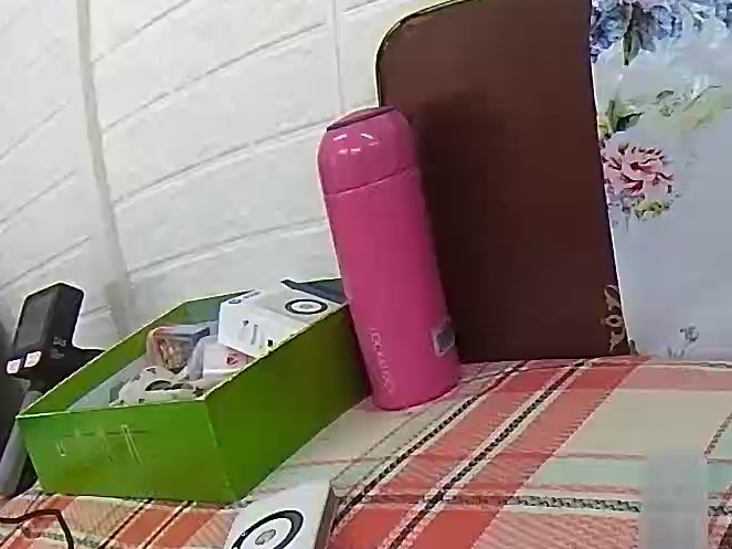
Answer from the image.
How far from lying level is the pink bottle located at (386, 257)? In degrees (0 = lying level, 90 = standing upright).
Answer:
88°
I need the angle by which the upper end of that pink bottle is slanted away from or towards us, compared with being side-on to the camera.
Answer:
towards us by 12°
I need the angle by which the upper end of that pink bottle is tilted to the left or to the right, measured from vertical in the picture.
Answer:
to the left by 13°
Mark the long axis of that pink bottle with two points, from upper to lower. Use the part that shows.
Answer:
(358, 111) and (423, 402)
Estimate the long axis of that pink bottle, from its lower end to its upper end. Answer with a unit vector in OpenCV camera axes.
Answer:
(-0.29, -0.93, -0.22)
